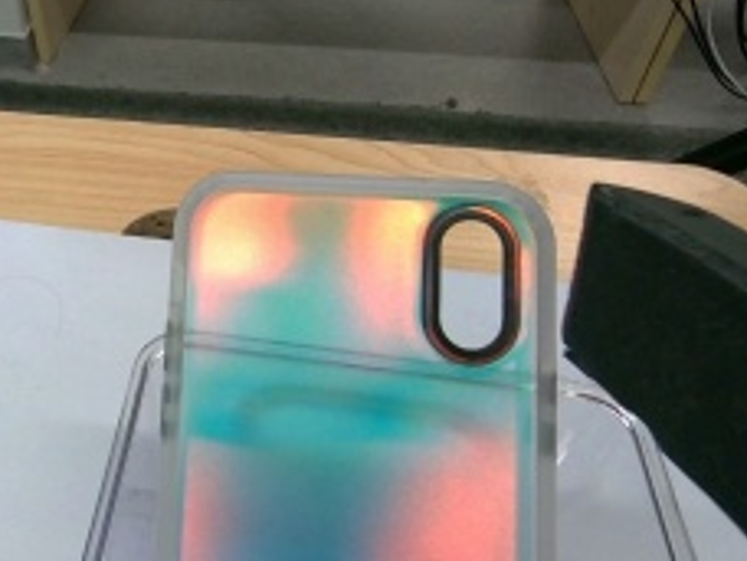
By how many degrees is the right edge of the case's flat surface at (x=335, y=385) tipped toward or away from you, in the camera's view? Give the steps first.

Normal (right, down, forward): [0.15, 0.03, -0.99]
Result: away from me by 6°

